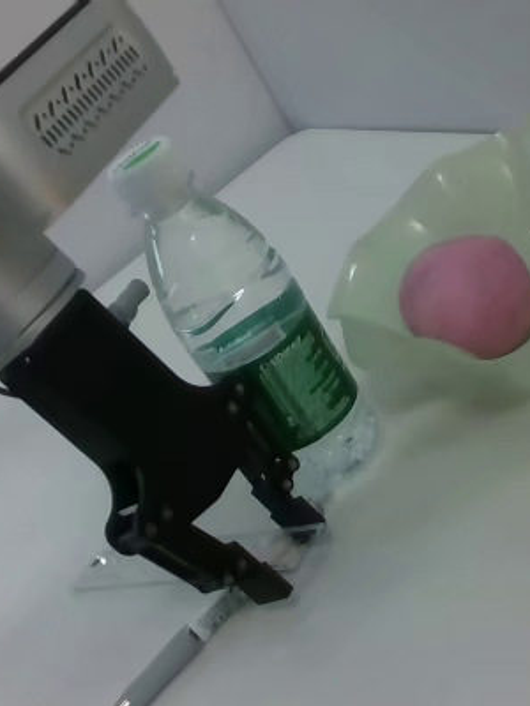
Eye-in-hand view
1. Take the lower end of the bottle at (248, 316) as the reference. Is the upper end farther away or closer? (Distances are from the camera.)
closer
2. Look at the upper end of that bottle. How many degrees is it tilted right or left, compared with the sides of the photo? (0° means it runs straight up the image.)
37 deg left
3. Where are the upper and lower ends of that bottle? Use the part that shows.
(126, 154) and (364, 470)
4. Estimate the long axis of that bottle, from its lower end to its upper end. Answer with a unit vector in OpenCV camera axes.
(-0.58, -0.76, -0.29)
